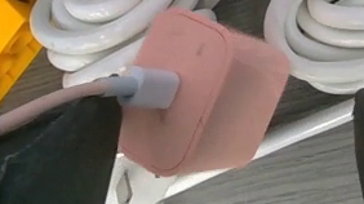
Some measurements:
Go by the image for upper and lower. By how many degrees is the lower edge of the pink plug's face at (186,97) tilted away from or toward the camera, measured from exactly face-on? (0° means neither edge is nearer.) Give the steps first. Normal (right, down, forward): x=-0.49, y=-0.15, z=-0.86
Result: 10 deg toward
